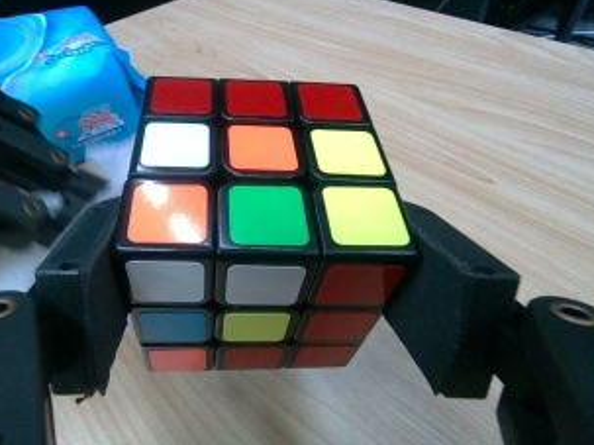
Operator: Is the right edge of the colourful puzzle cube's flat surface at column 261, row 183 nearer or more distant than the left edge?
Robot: more distant
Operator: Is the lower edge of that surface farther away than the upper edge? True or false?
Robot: false
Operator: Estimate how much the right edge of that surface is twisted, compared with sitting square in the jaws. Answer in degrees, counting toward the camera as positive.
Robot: -3
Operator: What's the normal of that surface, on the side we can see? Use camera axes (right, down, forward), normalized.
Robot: x=0.21, y=-0.58, z=-0.79
